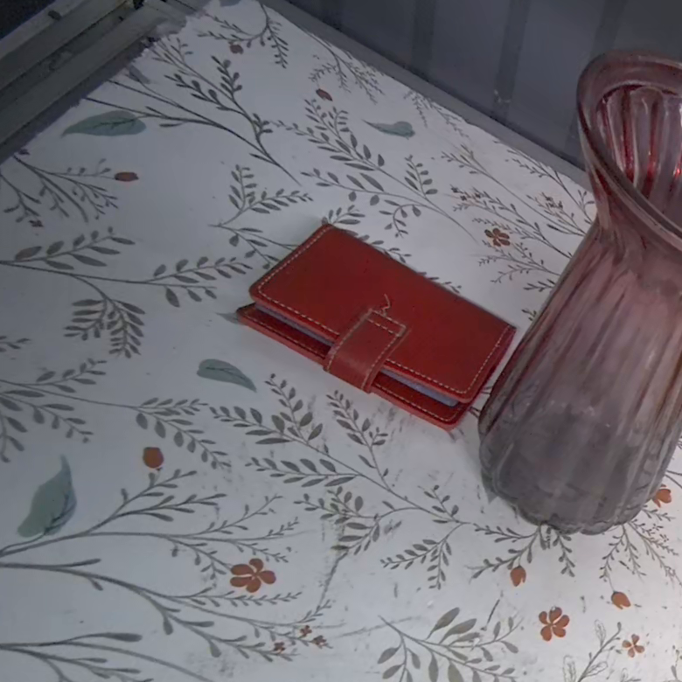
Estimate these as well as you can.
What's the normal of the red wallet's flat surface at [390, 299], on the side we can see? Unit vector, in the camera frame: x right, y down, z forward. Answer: (0.06, -0.63, -0.78)
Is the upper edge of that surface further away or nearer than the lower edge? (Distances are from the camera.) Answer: further away
